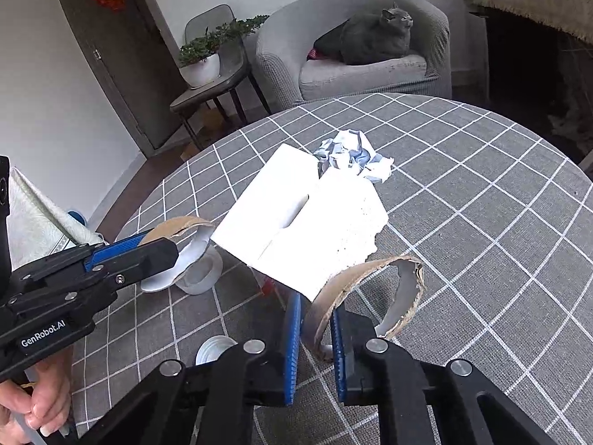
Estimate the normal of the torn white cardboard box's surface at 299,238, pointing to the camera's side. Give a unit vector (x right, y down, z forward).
[-0.05, -0.51, -0.86]
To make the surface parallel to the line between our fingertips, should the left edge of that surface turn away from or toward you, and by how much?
0 deg.
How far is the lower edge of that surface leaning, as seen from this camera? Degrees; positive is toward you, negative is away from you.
28
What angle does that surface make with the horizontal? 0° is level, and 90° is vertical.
21 deg.
